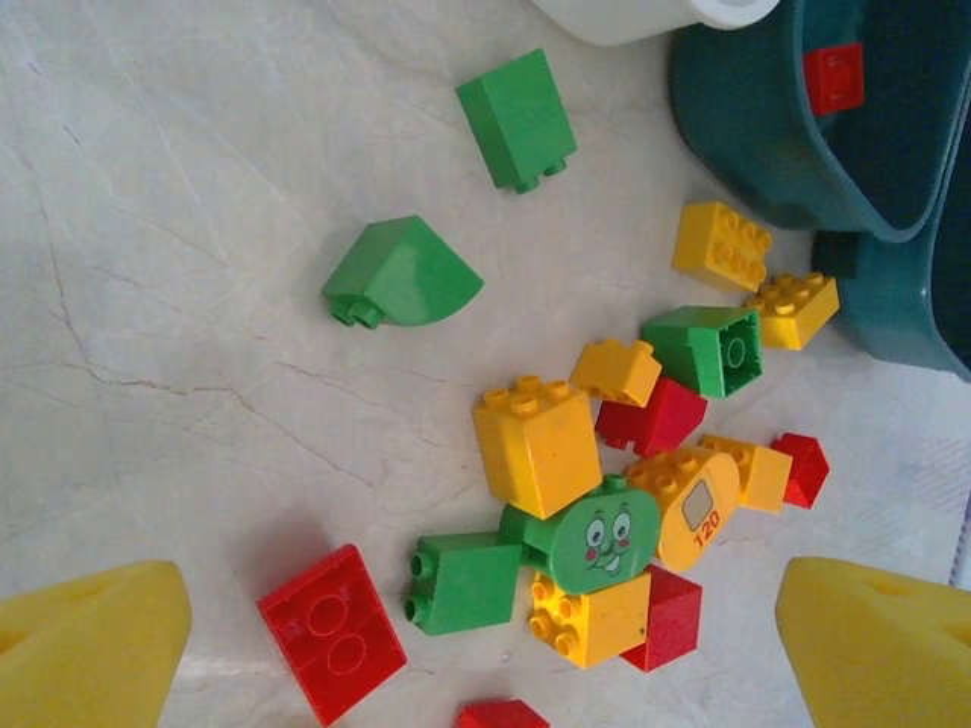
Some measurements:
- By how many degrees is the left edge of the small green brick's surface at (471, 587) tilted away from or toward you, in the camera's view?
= 38° toward me
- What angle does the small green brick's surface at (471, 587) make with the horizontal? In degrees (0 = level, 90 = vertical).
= 0°
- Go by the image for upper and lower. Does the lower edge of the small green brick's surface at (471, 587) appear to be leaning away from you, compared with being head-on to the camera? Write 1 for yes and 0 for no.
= 1
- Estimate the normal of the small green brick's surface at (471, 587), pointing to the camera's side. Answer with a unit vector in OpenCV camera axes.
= (0.59, 0.10, -0.80)
